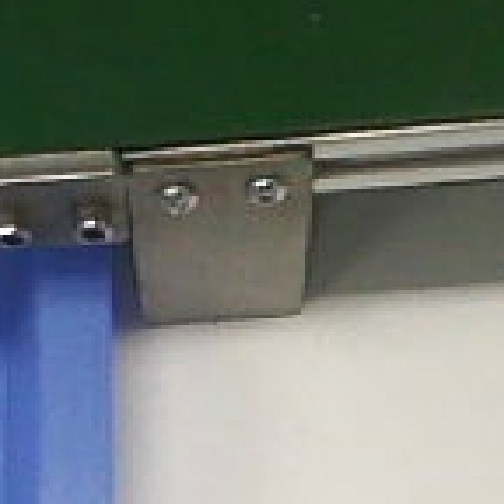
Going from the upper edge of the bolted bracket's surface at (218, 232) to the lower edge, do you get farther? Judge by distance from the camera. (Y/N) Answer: Y
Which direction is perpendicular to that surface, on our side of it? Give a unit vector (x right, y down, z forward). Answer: [0.12, 0.89, -0.45]
